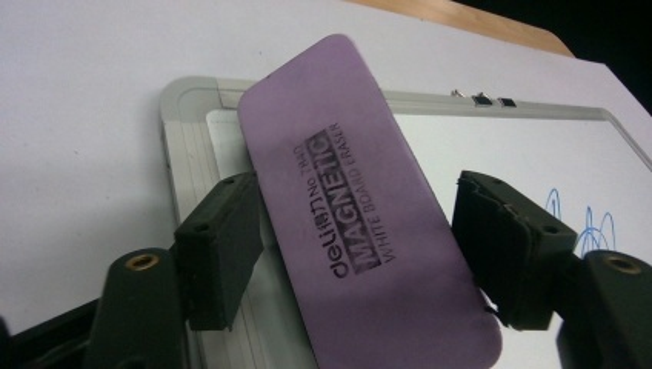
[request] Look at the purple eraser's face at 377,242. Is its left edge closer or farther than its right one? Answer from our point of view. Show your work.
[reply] Normal (right, down, forward): x=-0.35, y=-0.18, z=-0.92
Result: Farther.
